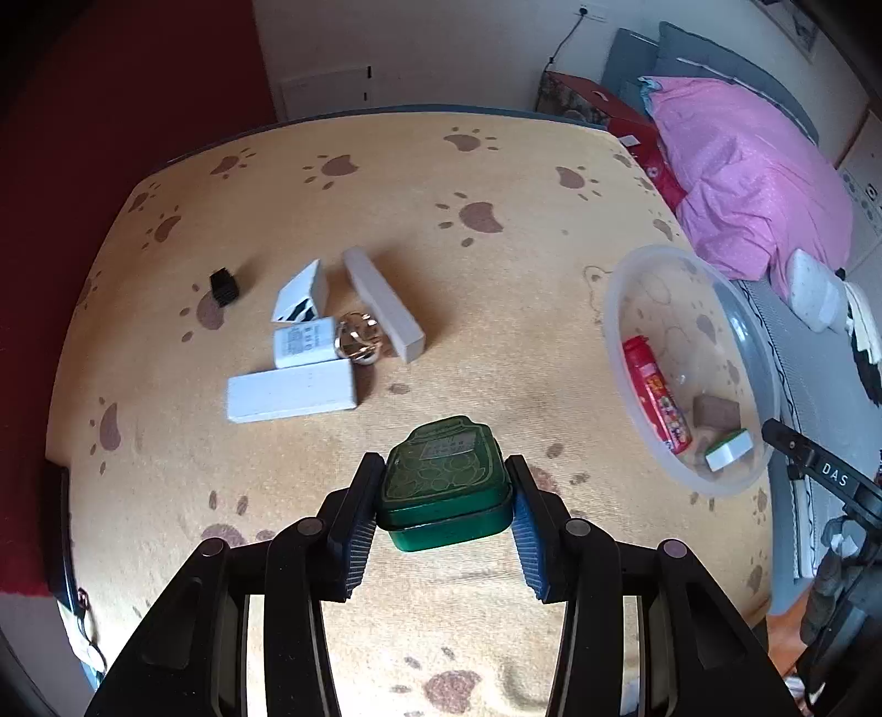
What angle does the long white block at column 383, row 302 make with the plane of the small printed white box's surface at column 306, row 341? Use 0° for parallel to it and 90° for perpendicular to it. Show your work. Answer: Ends: upper column 347, row 249; lower column 420, row 356
Axis, lower to upper (right, down, forward): x=-0.55, y=-0.79, z=0.28
Other normal: x=0.03, y=-0.37, z=-0.93
Result: 1 deg
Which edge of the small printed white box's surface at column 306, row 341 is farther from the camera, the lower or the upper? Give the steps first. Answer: Normal (right, down, forward): x=0.03, y=-0.37, z=-0.93
Result: Upper
